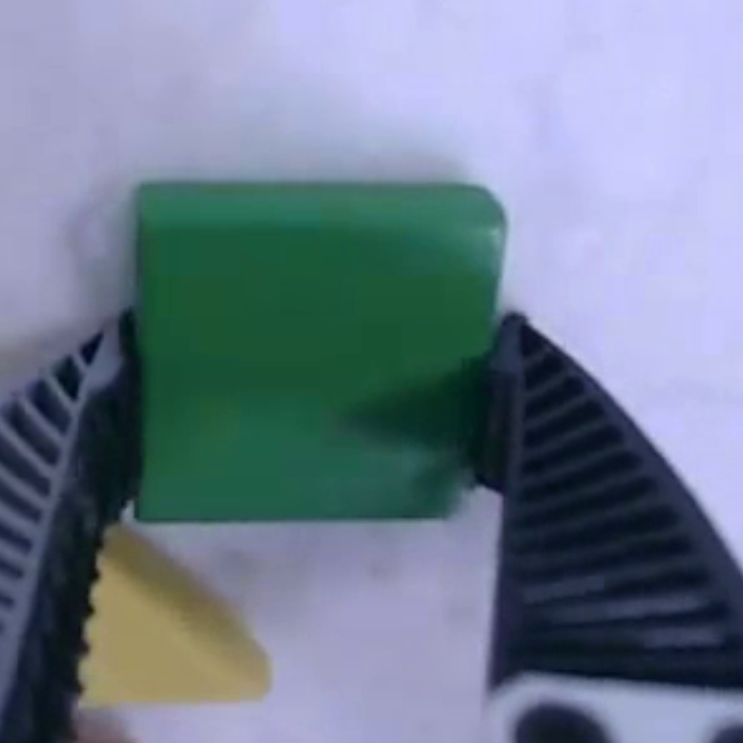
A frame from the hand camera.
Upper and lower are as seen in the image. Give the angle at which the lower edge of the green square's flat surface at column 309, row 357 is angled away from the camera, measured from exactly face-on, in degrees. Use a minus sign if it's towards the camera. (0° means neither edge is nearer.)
30
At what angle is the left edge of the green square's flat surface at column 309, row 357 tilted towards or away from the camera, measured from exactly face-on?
Towards by 6°
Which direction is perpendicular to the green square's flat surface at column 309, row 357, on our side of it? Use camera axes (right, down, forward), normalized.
[0.15, 0.50, -0.85]
